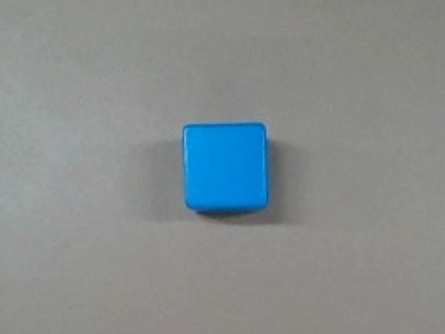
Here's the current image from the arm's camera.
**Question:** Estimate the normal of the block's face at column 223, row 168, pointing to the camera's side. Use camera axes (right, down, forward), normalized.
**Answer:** [0.01, -0.09, -1.00]

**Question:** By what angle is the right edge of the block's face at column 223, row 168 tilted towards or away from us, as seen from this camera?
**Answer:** 1 deg away from us

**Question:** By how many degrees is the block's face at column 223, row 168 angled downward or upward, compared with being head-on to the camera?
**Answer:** 5 deg upward

